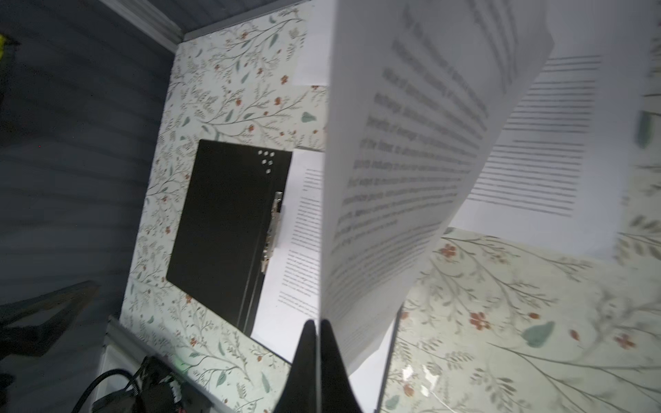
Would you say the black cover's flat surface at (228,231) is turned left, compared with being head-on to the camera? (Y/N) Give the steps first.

Normal (right, down, forward): (-0.41, -0.13, -0.90)
Result: Y

